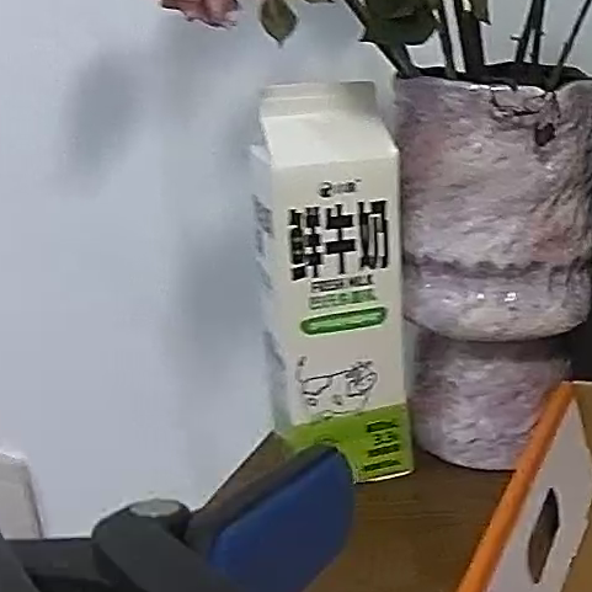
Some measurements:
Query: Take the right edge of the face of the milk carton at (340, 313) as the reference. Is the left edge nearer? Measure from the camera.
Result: Yes.
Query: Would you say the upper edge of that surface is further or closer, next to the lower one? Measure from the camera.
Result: Closer.
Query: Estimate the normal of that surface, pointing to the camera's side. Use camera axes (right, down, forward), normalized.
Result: x=0.22, y=0.30, z=-0.93
